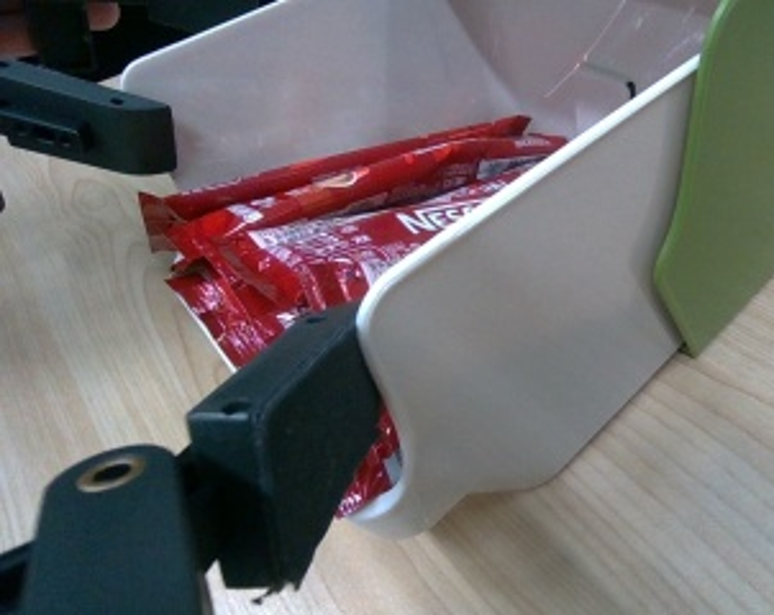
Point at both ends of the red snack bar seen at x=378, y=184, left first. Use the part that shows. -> x=163, y=240 and x=564, y=137
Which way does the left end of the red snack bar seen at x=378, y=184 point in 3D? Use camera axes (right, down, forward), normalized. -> x=-0.88, y=0.35, z=-0.31
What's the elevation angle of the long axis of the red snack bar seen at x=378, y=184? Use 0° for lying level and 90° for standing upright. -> 14 degrees
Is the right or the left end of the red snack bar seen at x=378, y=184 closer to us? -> left
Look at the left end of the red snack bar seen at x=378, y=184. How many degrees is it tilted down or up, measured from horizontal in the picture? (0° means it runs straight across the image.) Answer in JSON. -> {"direction": "down", "degrees": 14}
